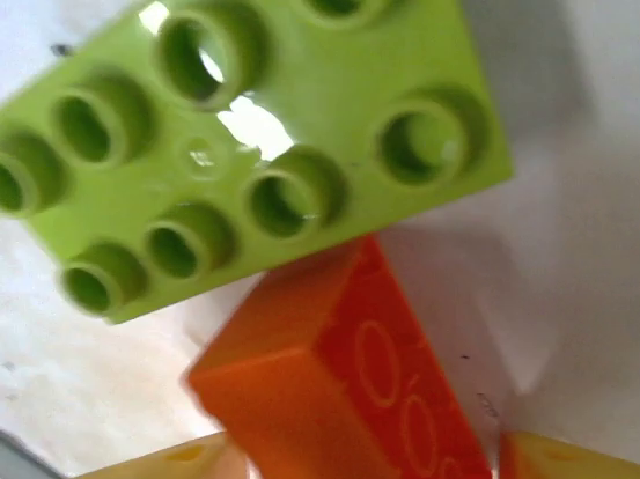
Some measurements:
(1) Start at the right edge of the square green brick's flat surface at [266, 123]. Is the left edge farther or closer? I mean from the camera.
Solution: farther
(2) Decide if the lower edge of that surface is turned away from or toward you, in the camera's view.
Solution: away
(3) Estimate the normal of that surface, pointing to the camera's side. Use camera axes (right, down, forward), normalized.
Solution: (-0.28, 0.45, -0.85)
